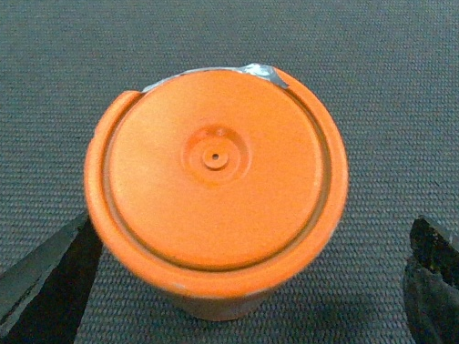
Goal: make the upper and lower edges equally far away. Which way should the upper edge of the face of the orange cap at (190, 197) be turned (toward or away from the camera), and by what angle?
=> turn it 12° toward the camera
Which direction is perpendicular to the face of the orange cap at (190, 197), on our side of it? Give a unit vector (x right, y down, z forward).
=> (0.01, -0.26, -0.96)
